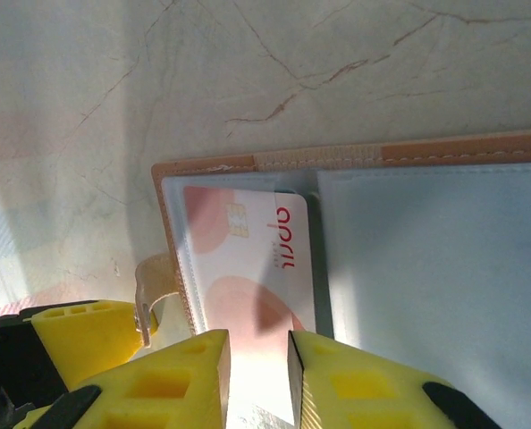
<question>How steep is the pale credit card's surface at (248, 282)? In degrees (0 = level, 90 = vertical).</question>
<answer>1 deg</answer>
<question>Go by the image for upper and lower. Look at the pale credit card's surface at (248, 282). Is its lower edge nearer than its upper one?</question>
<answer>No</answer>
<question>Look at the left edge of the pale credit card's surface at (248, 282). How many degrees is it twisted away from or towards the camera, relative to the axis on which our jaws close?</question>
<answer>Away from the camera by 40 deg</answer>
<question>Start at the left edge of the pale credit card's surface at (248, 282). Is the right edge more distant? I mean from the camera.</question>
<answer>No</answer>
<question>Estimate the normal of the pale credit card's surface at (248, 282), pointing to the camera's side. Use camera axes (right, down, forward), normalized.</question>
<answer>(-0.63, 0.29, -0.72)</answer>
